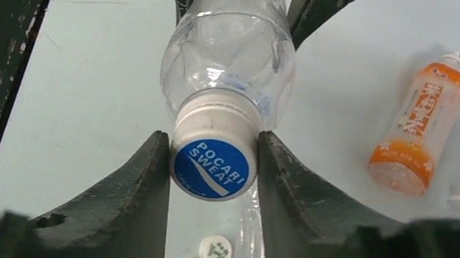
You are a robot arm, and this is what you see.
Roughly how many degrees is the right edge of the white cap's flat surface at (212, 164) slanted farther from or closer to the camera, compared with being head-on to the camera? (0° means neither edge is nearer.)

closer to the camera by 4°

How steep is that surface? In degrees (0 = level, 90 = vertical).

45°

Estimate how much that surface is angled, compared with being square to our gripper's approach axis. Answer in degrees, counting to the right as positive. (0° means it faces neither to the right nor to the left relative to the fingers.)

-3

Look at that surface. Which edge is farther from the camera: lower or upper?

the lower edge

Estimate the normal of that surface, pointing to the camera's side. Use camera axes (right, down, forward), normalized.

x=-0.03, y=0.43, z=-0.90

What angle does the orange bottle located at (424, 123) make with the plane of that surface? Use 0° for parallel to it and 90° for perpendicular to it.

46°

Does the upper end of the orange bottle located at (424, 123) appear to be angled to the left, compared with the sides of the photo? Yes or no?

no

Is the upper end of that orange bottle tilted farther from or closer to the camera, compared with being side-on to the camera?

farther from the camera

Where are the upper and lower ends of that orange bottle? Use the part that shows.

(454, 53) and (395, 191)

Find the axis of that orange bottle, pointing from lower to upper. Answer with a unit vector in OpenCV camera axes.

x=0.53, y=-0.74, z=0.42

